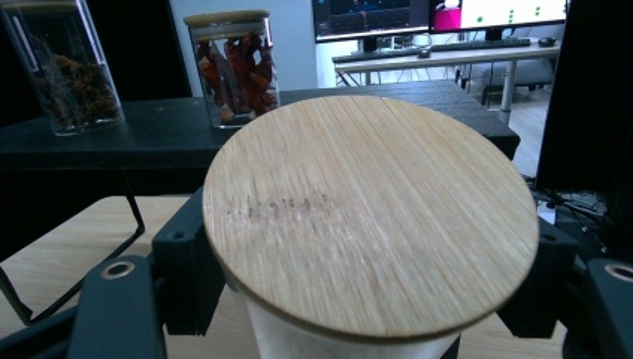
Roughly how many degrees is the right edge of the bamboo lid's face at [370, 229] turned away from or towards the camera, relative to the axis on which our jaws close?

0°

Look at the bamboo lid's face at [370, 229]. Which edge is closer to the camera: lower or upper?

lower

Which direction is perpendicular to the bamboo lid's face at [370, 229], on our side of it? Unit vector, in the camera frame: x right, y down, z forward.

(0.01, -0.74, -0.67)

